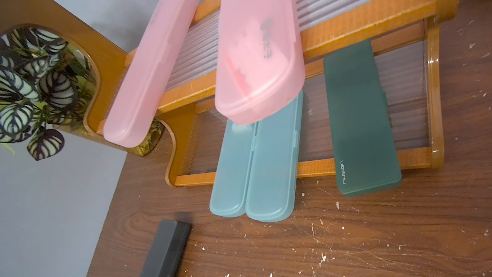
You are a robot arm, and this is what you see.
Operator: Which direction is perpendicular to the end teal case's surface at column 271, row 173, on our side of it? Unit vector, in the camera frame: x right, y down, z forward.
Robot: (-0.64, -0.48, -0.60)
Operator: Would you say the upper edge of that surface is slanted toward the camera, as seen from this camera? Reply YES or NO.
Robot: NO
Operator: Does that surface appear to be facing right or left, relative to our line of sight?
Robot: left
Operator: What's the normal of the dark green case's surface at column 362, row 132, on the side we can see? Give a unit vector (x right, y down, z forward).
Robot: (-0.66, -0.45, -0.60)
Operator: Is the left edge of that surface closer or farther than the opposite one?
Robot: farther
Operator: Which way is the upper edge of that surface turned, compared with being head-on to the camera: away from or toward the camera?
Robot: away
